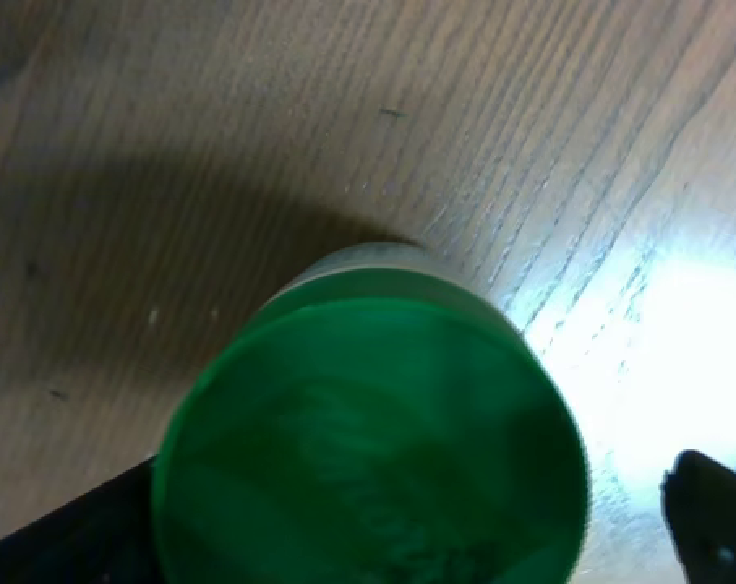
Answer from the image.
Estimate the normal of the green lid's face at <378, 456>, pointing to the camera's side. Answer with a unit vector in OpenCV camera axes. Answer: (-0.04, 0.13, -0.99)
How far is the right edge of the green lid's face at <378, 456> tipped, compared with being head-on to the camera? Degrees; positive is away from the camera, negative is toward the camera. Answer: -1
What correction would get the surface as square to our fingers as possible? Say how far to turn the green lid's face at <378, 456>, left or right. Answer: Turn it left by 4°.
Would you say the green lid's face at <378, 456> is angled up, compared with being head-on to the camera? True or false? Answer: False.
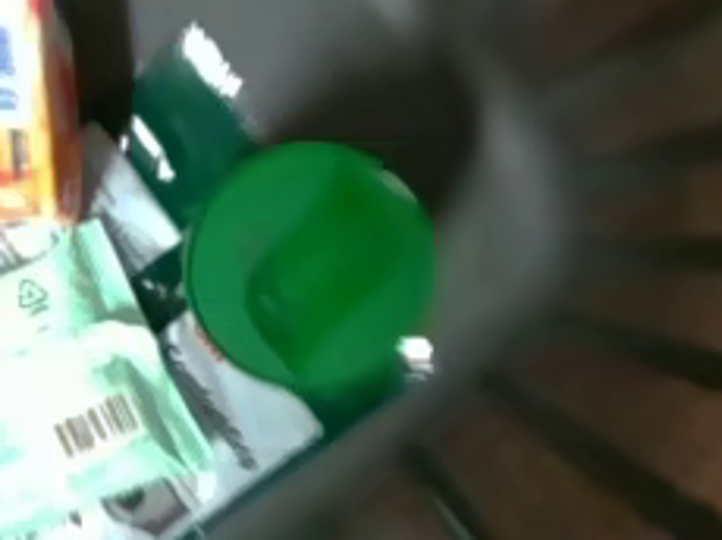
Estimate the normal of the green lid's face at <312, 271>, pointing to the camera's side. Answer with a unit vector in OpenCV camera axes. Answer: (0.06, -0.06, -1.00)
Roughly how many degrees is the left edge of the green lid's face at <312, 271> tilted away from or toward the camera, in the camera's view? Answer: Toward by 1°.
